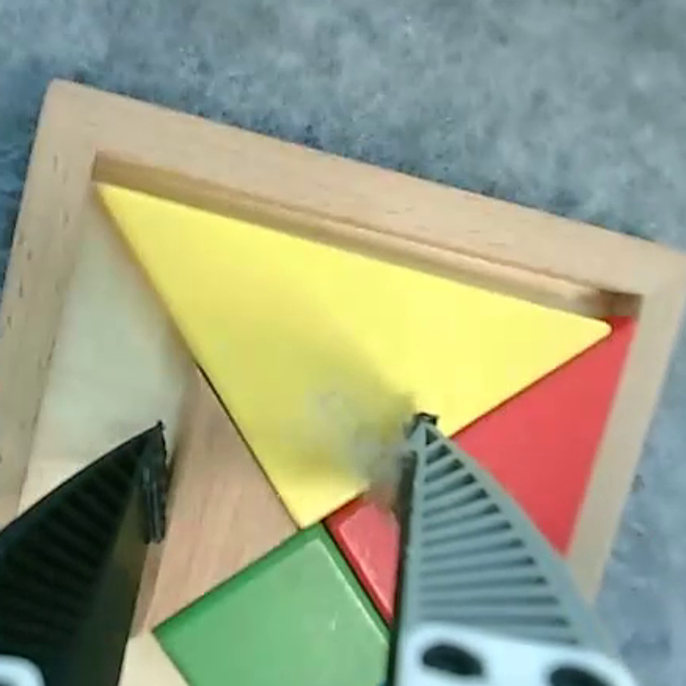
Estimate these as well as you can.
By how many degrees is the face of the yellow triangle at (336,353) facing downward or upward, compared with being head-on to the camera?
down by 9°

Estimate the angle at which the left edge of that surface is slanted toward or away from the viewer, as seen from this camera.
toward by 19°

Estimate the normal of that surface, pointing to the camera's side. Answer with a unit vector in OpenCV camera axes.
[0.33, 0.13, -0.93]

